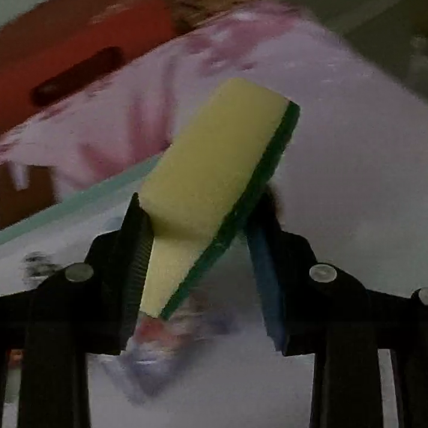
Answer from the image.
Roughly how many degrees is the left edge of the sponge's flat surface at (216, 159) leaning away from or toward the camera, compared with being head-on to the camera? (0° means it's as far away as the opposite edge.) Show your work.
Normal (right, down, forward): [-0.07, -0.29, -0.95]
Result: 4 degrees away
